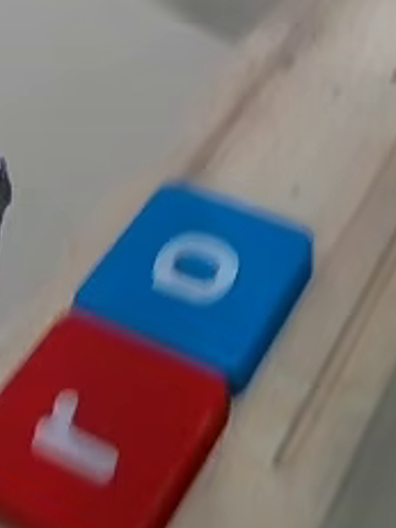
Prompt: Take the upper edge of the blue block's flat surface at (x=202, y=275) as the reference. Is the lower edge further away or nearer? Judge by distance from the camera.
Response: nearer

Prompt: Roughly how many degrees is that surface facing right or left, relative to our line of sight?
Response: 5° left

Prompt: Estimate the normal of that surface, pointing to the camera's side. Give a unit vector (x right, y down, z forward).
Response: (-0.08, -0.61, -0.79)

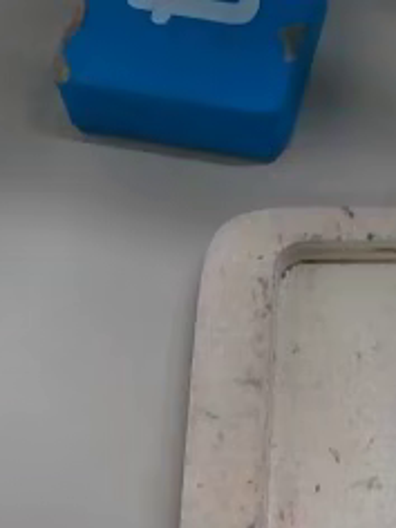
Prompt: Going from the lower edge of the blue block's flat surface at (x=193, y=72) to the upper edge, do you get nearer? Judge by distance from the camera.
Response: no

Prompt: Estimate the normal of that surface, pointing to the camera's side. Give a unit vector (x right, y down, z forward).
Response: (-0.20, -0.54, -0.82)

